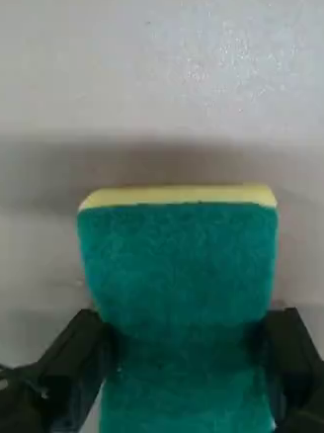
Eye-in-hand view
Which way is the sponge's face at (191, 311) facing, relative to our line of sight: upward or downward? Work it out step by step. Normal (right, down, forward): [-0.10, 0.29, -0.95]
Result: Downward.
